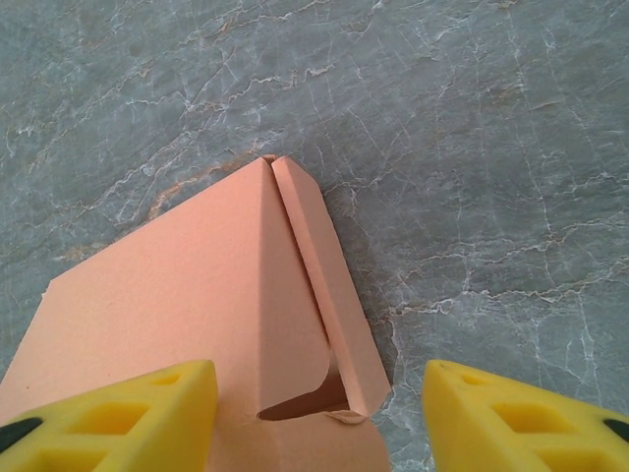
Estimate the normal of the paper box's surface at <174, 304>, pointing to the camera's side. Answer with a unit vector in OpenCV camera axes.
[-0.53, -0.49, -0.69]
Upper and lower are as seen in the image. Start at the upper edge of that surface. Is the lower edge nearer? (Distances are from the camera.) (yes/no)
Yes.
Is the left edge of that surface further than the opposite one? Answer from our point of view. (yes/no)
Yes.
